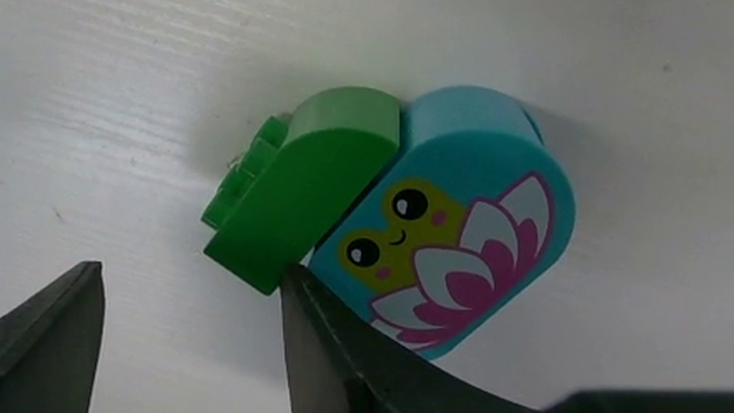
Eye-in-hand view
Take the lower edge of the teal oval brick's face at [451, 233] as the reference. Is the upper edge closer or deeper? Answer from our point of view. closer
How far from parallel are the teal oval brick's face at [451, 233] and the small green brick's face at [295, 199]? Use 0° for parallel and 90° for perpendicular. 7°
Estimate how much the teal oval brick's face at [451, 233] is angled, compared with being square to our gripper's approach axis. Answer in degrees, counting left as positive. 15
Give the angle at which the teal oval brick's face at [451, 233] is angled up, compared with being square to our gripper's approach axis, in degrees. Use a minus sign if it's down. 24
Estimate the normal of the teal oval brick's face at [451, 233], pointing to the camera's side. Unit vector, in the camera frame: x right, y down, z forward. [-0.04, 0.43, -0.90]
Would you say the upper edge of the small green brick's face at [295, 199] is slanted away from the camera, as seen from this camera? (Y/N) N
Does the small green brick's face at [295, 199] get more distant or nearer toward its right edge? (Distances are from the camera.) nearer
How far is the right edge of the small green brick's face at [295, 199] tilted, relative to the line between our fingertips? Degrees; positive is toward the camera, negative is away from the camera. 20
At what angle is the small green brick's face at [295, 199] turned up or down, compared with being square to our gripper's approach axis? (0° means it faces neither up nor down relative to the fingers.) 26° up
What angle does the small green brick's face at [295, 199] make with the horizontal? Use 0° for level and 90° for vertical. 7°
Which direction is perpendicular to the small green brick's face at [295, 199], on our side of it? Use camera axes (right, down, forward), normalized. [-0.16, 0.38, -0.91]
